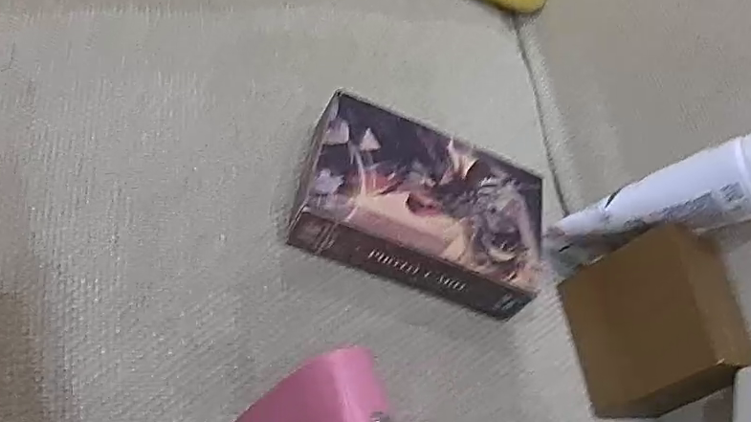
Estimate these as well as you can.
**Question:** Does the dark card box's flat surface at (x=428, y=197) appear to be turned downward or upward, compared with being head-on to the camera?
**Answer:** up

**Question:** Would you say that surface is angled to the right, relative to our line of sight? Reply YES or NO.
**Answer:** YES

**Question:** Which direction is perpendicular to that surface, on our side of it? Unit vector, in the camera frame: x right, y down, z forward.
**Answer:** [0.37, -0.53, -0.76]

